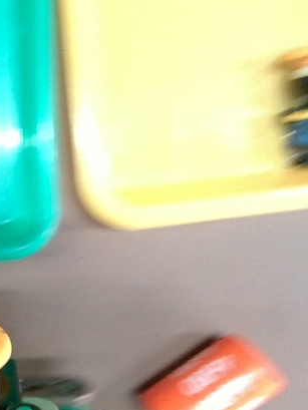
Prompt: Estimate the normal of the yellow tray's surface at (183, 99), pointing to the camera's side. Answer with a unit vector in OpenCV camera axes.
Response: (0.44, 0.04, -0.90)

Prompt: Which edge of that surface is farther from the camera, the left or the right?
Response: The right edge

